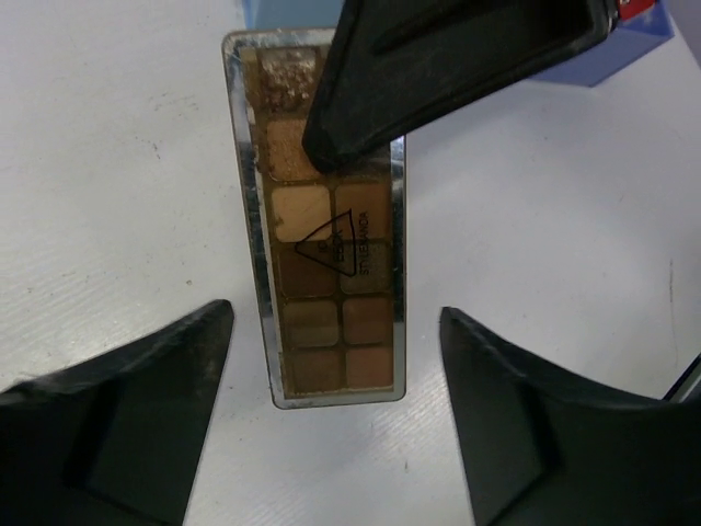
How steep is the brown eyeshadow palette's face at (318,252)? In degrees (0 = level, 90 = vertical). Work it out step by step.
Normal (right, down, forward): [0.05, 0.29, -0.96]
Up: [0.36, -0.19, -0.91]
Result: 33°
